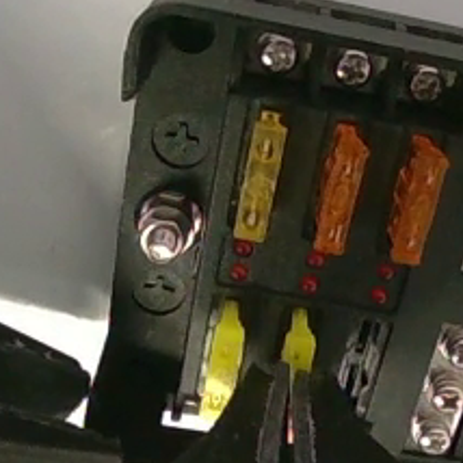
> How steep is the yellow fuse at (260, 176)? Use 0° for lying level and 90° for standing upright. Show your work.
Ends: upper (275, 111); lower (246, 240)
Axis, lower to upper (right, down, forward): (0.19, -0.91, -0.38)
Up: (-0.05, 0.44, -0.90)
Result: 4°
